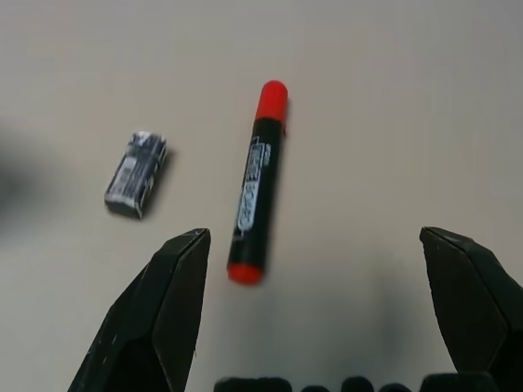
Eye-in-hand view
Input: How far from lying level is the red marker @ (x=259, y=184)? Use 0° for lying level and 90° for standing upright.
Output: 0°
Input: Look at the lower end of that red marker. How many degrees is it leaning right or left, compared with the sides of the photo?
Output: Left by 10°
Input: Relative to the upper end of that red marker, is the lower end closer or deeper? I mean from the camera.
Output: Closer
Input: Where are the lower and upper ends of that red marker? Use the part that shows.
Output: (x=241, y=283) and (x=277, y=81)
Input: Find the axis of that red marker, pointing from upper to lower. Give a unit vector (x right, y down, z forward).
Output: x=-0.15, y=0.88, z=-0.45
